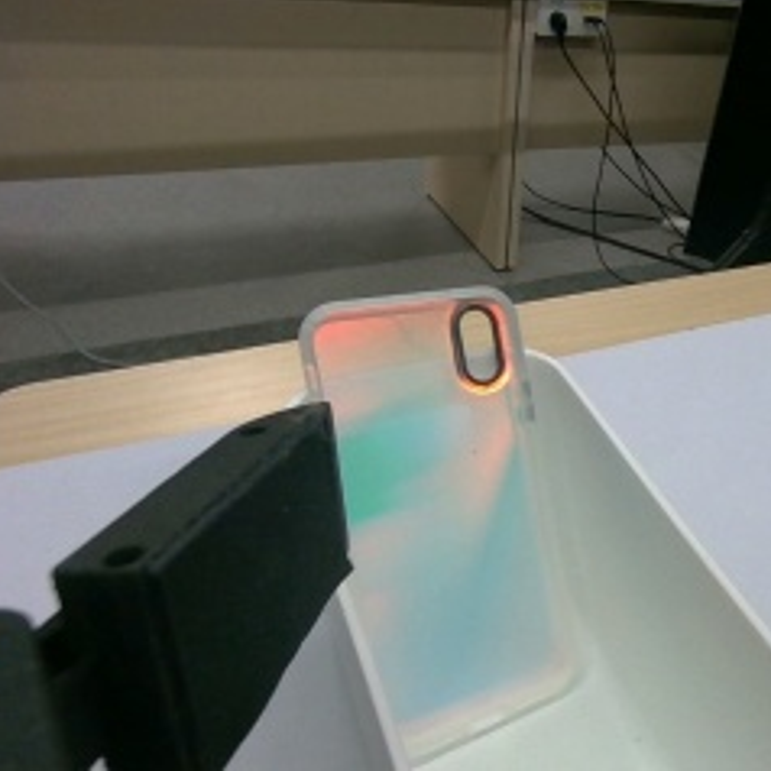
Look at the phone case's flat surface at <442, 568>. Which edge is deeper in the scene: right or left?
the right edge
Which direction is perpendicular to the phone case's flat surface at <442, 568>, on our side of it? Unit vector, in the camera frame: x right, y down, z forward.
[0.24, -0.06, -0.97]
